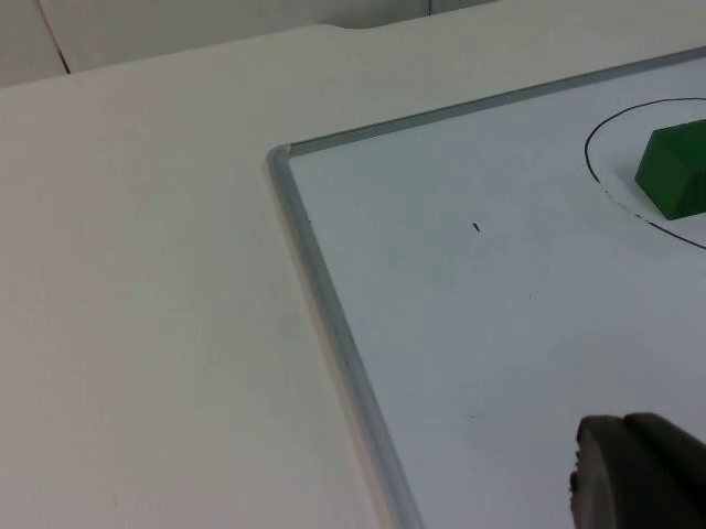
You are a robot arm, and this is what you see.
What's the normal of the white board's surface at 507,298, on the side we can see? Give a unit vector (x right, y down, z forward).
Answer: [-0.05, -0.67, -0.74]
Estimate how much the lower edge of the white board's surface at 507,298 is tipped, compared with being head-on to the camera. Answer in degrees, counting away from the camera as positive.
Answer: -39
